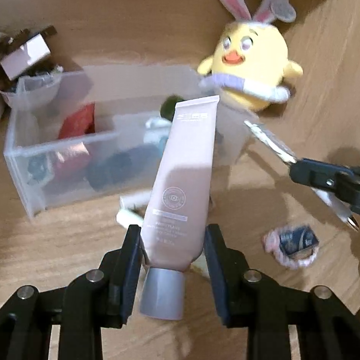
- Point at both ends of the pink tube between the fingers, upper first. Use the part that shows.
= column 199, row 92 and column 157, row 318
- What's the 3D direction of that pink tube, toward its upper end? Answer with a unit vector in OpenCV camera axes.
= x=0.16, y=-0.81, z=0.56
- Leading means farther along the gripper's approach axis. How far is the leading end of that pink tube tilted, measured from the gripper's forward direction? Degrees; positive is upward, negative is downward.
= 38
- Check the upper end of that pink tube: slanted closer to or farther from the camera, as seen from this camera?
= Farther.
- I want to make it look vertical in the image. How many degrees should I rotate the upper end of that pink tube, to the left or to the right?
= Turn it left by 11°.
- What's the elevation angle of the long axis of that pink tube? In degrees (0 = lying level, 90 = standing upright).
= 13°.
